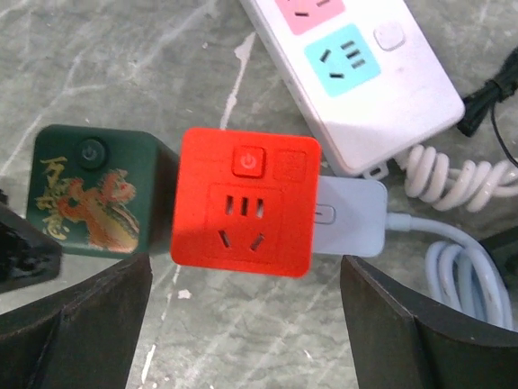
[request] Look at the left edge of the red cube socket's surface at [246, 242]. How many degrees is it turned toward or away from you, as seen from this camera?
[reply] 5° away.
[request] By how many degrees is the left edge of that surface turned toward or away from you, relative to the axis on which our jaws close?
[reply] 3° away.
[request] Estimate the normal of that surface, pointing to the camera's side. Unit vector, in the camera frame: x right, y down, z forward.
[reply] x=-0.06, y=-0.10, z=-0.99
